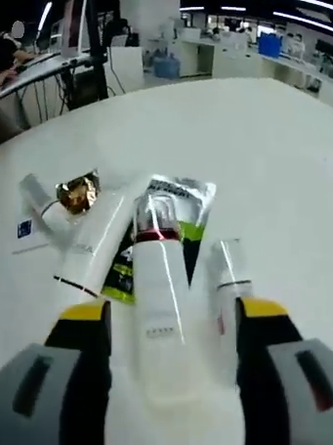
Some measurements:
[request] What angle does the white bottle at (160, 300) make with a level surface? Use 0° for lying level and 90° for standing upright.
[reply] 0°
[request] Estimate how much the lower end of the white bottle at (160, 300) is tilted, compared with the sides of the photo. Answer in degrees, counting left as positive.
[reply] -4
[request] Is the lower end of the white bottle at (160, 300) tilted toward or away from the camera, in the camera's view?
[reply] Toward
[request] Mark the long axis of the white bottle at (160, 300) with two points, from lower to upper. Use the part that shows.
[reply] (170, 403) and (154, 193)
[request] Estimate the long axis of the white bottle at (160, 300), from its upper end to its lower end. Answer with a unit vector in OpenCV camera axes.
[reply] x=0.07, y=0.80, z=-0.60
